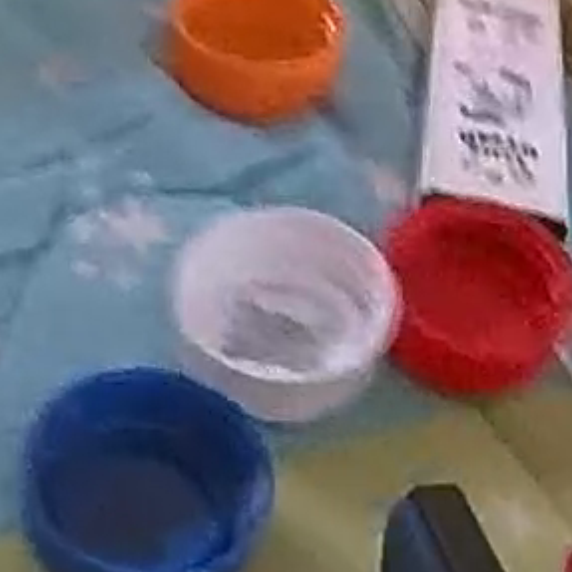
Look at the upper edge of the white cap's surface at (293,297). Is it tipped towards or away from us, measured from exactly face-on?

away

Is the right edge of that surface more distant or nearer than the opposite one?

more distant

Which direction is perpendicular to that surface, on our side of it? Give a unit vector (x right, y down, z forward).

x=0.12, y=-0.57, z=-0.81

